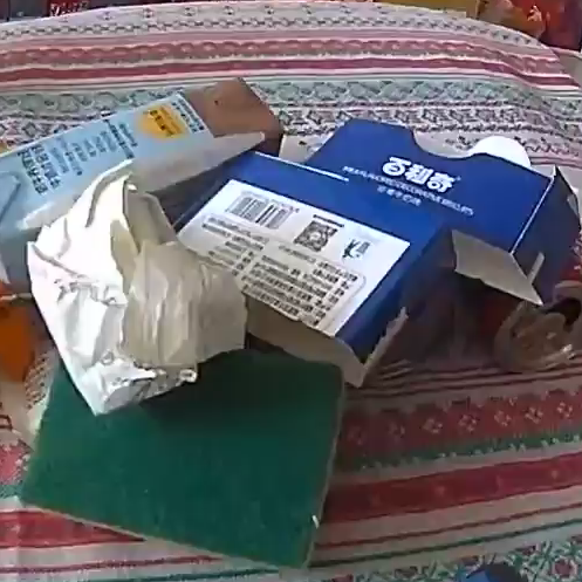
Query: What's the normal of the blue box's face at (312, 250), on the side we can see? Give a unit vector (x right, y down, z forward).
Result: [-0.27, -0.65, -0.71]
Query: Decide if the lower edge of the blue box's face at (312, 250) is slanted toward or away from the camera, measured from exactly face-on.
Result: toward the camera
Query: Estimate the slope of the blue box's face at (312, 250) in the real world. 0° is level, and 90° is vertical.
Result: 21 degrees
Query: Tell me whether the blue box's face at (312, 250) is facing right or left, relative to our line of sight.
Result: left
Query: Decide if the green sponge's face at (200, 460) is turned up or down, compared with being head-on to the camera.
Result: up
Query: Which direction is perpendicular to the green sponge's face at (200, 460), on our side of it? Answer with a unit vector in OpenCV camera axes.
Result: [-0.06, -0.43, -0.90]
